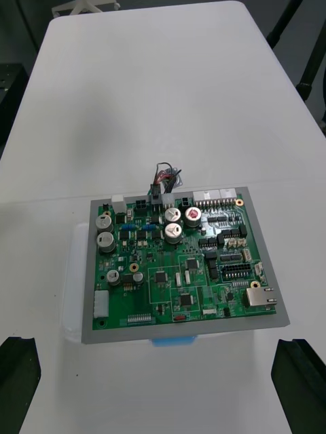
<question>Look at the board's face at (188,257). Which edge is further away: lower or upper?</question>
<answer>upper</answer>
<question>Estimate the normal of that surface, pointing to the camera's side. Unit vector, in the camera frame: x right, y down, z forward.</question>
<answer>(-0.05, -0.51, -0.86)</answer>
